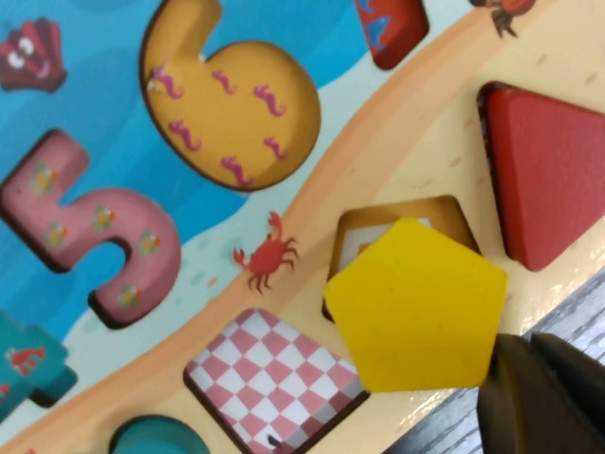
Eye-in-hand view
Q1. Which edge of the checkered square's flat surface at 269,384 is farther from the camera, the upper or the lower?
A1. Lower

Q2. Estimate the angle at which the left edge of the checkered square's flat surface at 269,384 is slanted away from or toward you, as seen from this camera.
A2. 0°

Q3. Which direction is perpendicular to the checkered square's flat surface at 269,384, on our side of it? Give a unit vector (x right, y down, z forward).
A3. (0.04, 0.23, -0.97)

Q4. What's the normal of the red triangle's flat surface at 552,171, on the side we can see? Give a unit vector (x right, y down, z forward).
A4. (0.04, 0.21, -0.98)

